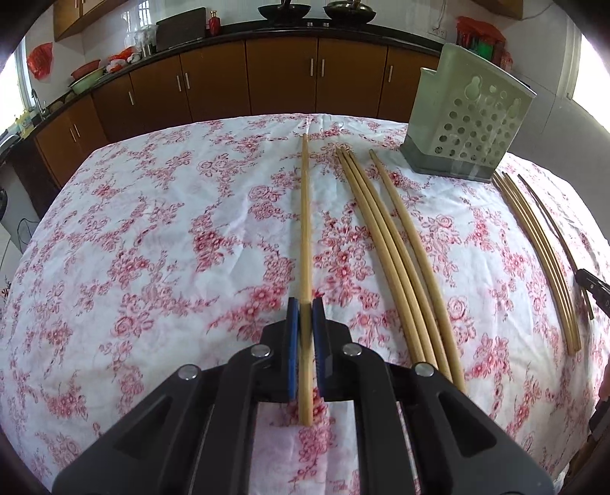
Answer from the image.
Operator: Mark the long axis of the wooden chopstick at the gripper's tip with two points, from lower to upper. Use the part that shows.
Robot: column 306, row 425 and column 304, row 133
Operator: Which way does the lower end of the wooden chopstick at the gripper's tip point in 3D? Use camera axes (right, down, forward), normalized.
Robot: (0.00, 0.80, -0.60)
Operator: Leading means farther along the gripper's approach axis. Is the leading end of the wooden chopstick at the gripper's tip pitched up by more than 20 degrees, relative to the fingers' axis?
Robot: Yep.
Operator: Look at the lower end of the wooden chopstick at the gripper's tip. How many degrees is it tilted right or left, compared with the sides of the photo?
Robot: 0 degrees.
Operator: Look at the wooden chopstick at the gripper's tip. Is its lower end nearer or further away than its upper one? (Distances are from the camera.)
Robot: Nearer.
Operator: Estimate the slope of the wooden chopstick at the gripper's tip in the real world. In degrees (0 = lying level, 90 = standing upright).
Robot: 0 degrees.
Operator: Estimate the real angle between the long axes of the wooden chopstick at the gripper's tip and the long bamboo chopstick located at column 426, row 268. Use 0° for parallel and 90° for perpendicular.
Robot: 5 degrees.
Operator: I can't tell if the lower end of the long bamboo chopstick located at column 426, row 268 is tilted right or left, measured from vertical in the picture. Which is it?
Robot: Right.
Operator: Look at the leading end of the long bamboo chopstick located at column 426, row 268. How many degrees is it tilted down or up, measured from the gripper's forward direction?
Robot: Up by 39 degrees.
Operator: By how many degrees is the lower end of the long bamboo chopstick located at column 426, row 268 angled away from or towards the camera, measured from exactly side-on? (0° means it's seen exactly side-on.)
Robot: Towards the camera by 32 degrees.
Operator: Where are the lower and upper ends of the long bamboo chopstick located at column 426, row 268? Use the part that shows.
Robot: column 459, row 394 and column 370, row 149
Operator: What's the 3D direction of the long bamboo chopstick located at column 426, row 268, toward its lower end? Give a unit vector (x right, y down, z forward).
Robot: (0.08, 0.81, -0.59)
